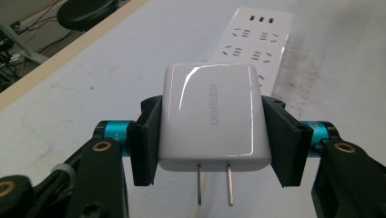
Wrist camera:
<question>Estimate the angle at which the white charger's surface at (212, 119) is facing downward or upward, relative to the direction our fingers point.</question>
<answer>44 degrees up.</answer>
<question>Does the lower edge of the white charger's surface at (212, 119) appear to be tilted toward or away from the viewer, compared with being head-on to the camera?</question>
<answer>Toward.</answer>
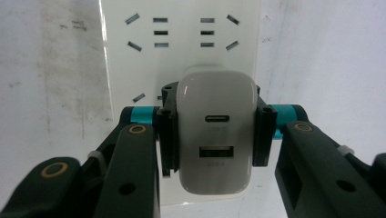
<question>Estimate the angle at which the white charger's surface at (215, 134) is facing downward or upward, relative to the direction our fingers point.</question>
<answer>4 degrees up.</answer>
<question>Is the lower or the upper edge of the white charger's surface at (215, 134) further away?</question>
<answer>Lower.</answer>
